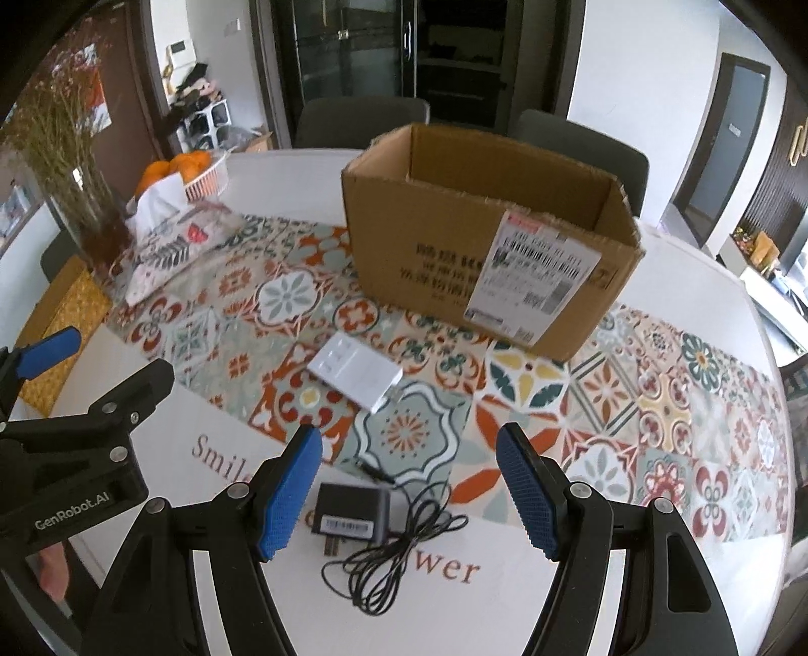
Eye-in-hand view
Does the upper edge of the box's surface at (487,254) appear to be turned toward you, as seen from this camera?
Yep
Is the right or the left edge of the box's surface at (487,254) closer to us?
Right
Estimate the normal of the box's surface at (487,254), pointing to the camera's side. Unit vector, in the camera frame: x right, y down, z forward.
(-0.40, 0.75, -0.52)
